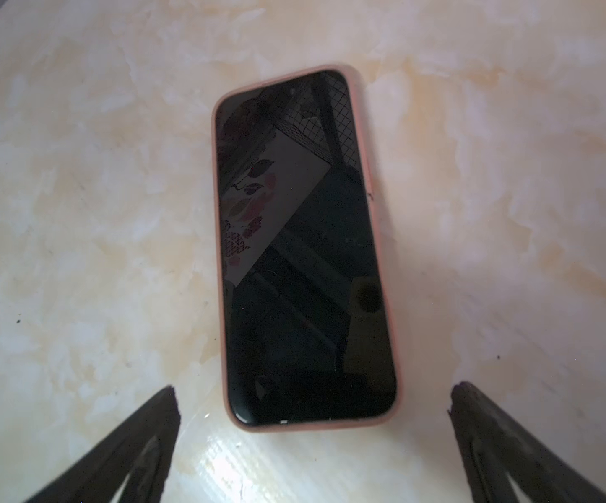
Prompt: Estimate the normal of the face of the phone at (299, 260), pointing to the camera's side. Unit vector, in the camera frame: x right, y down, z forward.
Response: x=-0.24, y=-0.17, z=-0.96

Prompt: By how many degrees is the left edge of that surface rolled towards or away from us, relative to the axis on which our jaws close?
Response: 11 deg away

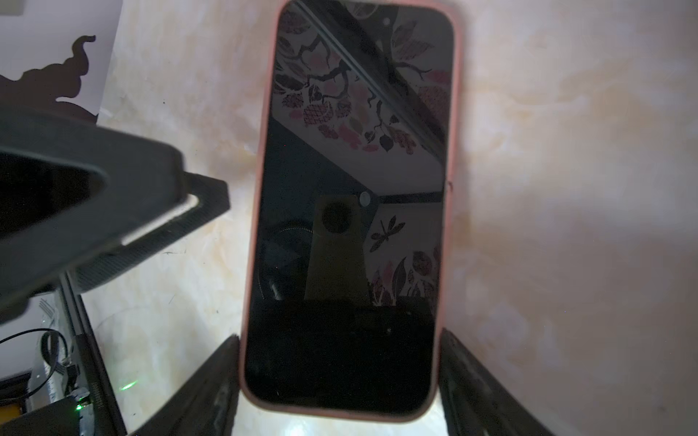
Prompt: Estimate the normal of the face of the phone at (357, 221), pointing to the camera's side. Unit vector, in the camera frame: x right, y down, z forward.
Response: x=-0.03, y=-0.06, z=-1.00

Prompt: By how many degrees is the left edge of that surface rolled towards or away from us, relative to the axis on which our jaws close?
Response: 3 deg away

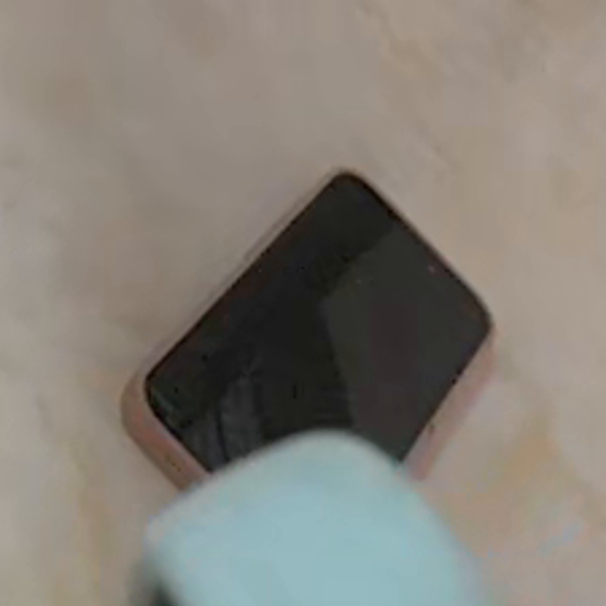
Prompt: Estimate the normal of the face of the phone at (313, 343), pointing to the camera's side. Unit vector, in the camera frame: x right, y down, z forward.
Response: x=0.56, y=-0.56, z=-0.61

